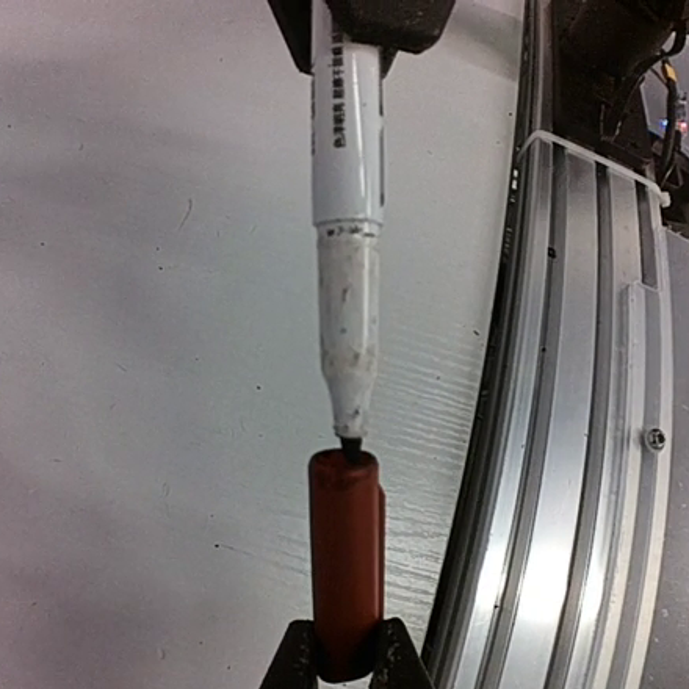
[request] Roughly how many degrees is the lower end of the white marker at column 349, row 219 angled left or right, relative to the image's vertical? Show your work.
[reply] Ends: lower column 350, row 439; upper column 348, row 0
Result: 0°
